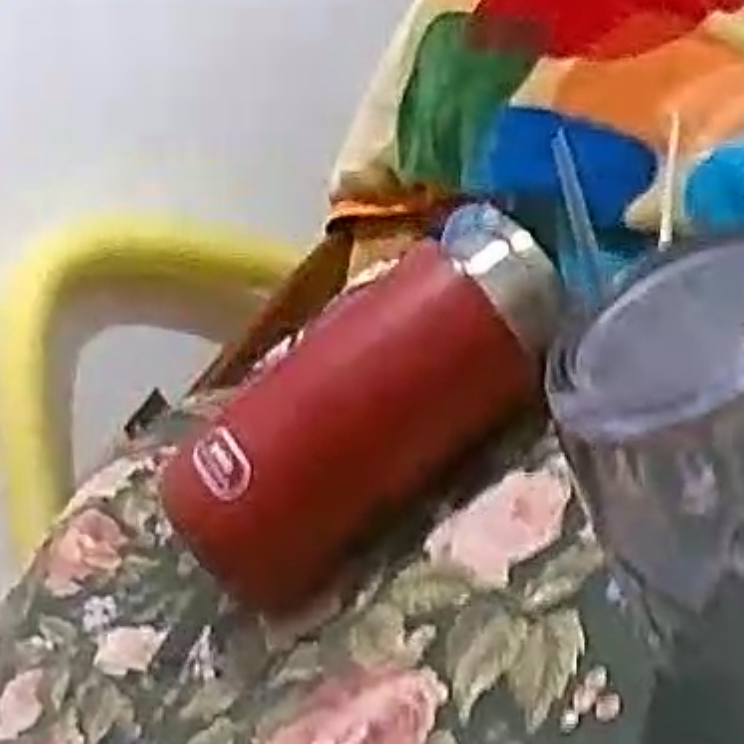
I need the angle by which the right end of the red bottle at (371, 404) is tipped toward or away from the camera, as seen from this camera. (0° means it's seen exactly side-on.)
3 degrees away from the camera
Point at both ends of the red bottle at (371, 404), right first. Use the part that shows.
(549, 258) and (204, 563)
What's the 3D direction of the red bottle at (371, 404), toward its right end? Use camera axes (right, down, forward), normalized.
x=0.76, y=-0.64, z=0.07
